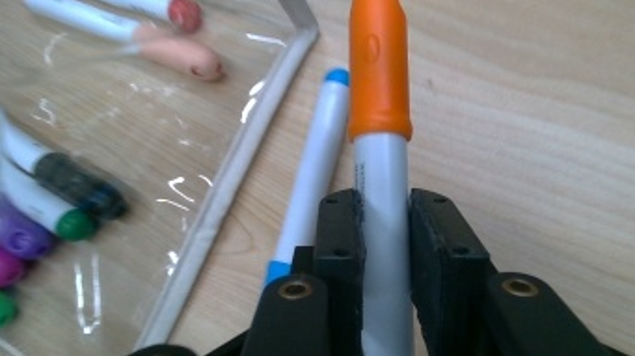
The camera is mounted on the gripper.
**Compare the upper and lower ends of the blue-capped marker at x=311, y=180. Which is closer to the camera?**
lower

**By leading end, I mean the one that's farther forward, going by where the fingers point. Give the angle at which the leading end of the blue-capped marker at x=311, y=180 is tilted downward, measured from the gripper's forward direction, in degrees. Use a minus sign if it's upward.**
-57

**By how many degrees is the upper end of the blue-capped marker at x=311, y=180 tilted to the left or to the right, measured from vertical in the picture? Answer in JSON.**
{"direction": "right", "degrees": 18}

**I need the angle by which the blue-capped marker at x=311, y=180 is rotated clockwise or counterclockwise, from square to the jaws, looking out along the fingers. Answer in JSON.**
{"direction": "CW", "degrees": 18}

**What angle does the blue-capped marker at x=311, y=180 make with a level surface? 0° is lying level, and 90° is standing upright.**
2 degrees

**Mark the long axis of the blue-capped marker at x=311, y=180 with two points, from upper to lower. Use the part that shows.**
x=346, y=69 and x=276, y=291

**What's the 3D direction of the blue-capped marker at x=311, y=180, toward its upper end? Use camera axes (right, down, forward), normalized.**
[0.29, -0.92, 0.27]

